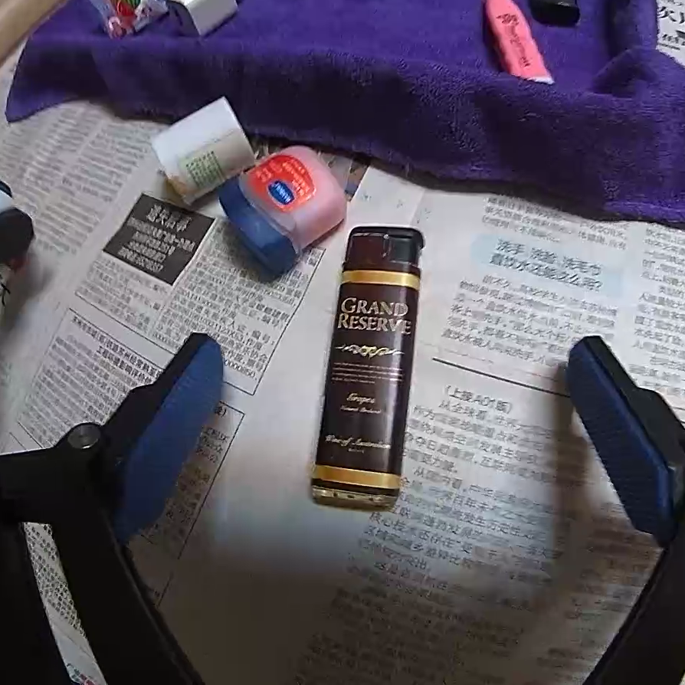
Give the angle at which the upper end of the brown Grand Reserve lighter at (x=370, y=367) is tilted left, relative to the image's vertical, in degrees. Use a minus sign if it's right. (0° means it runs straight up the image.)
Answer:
-7
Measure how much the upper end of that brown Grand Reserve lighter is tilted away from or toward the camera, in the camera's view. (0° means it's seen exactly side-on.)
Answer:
15 degrees away from the camera.
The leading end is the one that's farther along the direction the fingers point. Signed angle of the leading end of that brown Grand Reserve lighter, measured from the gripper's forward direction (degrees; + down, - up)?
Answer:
-42
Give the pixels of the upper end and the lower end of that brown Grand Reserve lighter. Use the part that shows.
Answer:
(x=387, y=224) and (x=354, y=508)
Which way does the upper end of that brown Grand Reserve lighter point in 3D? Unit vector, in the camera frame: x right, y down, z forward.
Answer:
(0.14, -0.95, 0.28)
